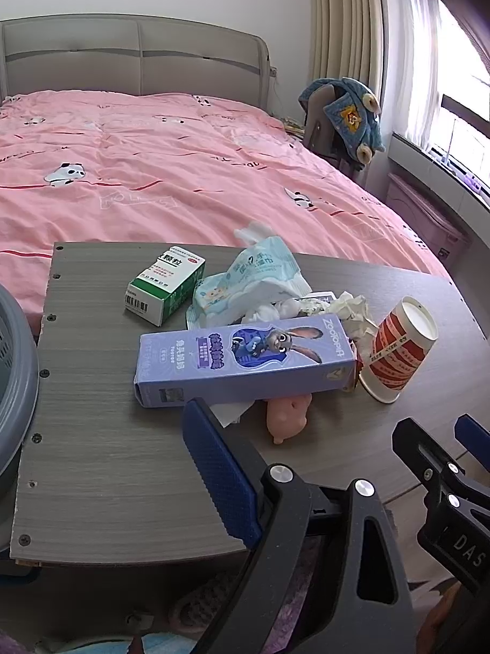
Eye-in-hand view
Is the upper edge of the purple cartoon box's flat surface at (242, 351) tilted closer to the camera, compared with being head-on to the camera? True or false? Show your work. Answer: Normal (right, down, forward): [0.03, -0.67, -0.74]
Result: false
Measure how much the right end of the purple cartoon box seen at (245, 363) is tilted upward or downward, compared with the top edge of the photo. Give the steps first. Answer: Ends: right (354, 351); left (134, 369)
Result: upward by 5°
